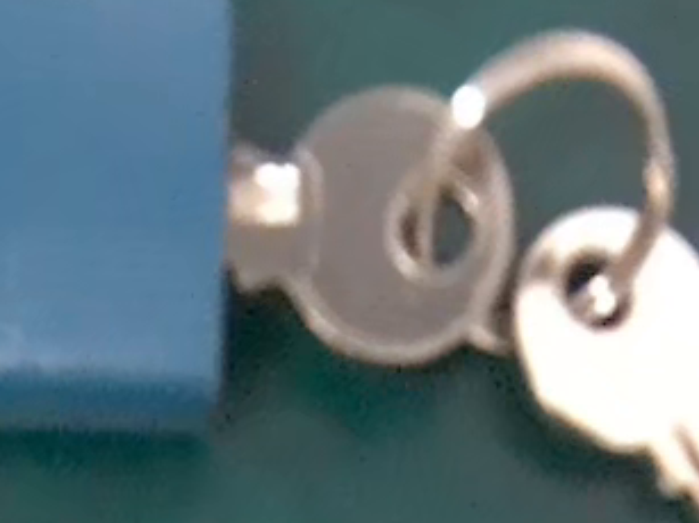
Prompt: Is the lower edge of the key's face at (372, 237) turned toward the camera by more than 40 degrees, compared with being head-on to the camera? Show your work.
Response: Normal (right, down, forward): [0.14, -0.37, -0.92]
Result: No.

